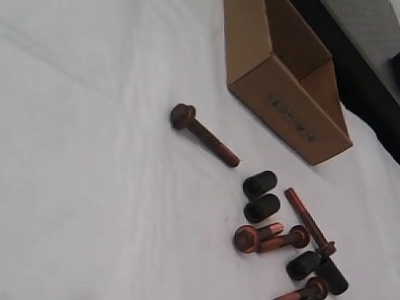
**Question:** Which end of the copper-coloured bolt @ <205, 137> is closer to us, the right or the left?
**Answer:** left

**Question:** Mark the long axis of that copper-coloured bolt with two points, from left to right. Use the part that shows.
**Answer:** <173, 107> and <237, 165>

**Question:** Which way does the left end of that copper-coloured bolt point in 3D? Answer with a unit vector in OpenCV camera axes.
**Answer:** (-0.58, -0.49, -0.65)

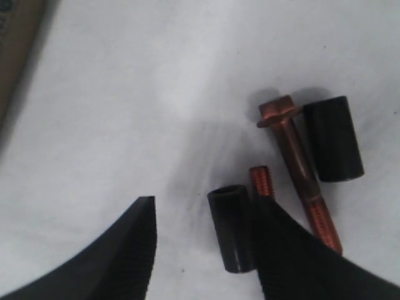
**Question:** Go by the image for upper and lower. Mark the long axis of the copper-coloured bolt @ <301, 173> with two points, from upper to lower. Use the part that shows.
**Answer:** <273, 100> and <333, 255>

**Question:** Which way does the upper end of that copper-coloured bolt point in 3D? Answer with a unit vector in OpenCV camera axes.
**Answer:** (-0.36, -0.93, -0.06)

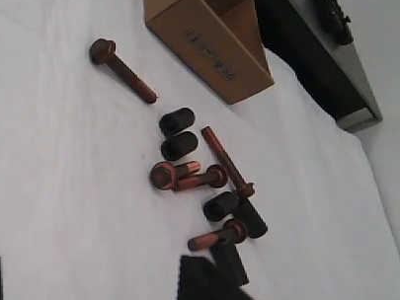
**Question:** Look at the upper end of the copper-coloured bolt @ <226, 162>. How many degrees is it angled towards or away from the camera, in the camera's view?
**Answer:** 5° towards

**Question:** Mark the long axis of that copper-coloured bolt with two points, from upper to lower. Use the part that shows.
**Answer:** <204, 128> and <249, 197>

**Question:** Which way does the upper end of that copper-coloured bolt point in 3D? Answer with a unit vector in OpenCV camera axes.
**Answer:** (-0.53, -0.85, -0.04)

